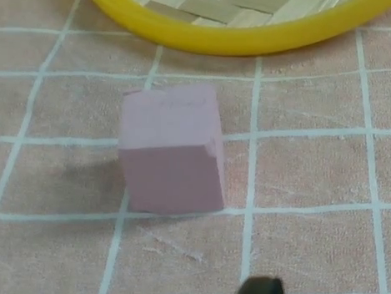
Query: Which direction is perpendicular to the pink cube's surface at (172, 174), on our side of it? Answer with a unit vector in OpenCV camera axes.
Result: [-0.05, 0.68, -0.73]
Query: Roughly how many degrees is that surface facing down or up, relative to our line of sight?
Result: Down by 45°
